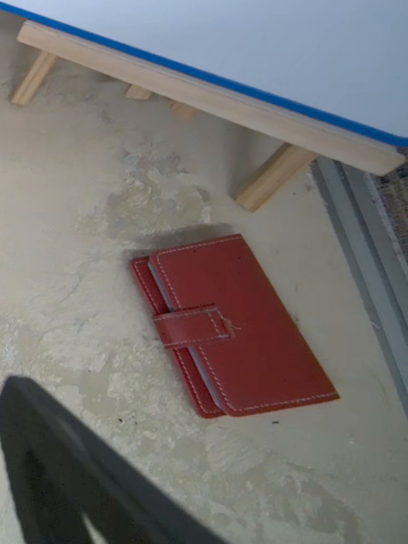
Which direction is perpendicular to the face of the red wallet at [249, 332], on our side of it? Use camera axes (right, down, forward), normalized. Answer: (0.49, -0.22, -0.84)
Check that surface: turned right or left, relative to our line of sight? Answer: right
